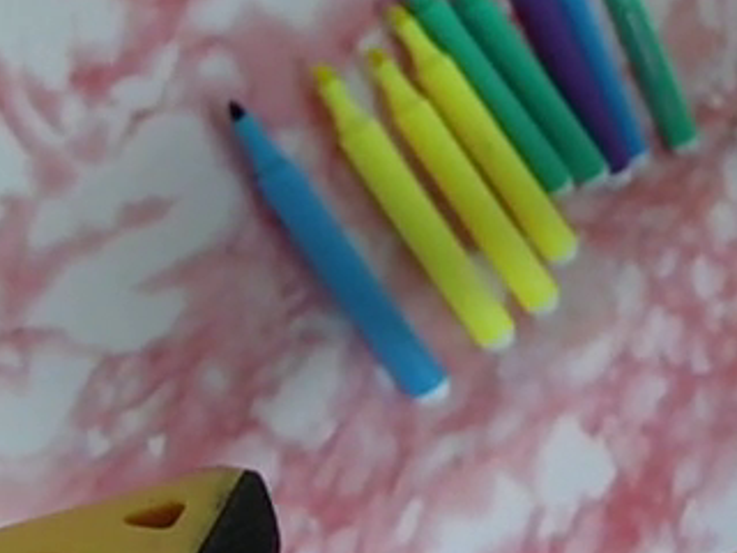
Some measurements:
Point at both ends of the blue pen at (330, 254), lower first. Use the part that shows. (438, 398) and (228, 104)
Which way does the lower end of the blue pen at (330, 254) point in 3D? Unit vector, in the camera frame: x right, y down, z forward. (0.56, 0.79, 0.25)
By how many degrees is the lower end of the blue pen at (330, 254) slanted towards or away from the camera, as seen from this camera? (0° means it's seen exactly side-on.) away by 12°
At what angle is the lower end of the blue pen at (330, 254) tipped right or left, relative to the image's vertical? right by 36°
